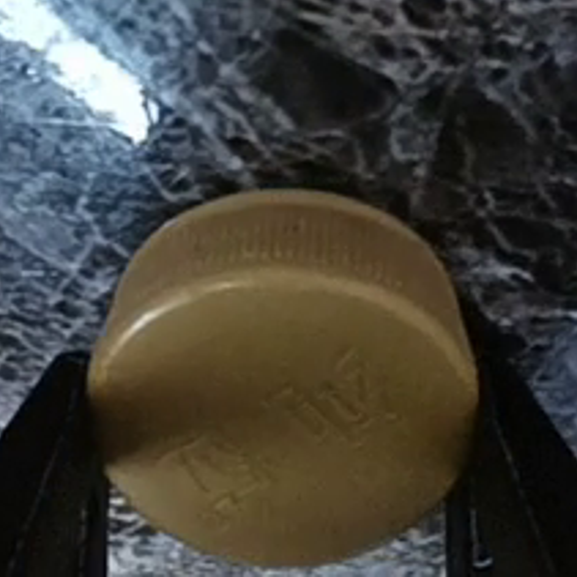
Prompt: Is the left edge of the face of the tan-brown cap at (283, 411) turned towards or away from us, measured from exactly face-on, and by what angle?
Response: 4 degrees away

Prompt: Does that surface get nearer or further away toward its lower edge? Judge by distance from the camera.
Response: further away

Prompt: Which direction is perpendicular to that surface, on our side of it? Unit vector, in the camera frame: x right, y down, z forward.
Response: [-0.05, 0.53, -0.84]

